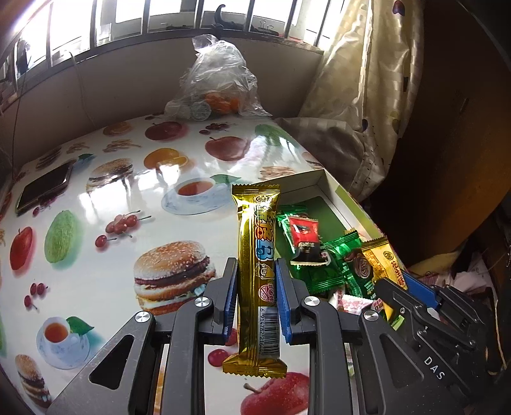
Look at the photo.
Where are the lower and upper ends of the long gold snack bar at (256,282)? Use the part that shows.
(259,378) and (254,184)
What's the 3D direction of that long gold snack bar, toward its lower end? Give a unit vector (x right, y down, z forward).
[0.03, 0.87, -0.48]
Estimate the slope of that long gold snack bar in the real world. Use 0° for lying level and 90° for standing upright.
10°.
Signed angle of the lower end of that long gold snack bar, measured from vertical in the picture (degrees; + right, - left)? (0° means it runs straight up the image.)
2
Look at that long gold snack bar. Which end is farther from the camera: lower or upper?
The upper end.
